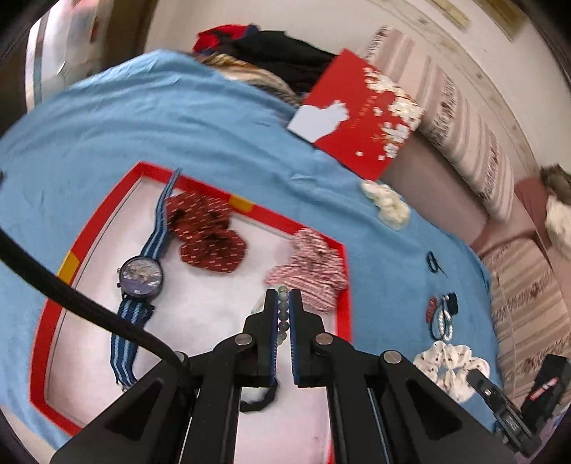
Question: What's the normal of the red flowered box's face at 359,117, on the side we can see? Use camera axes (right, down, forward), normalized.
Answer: (-0.07, 0.48, -0.87)

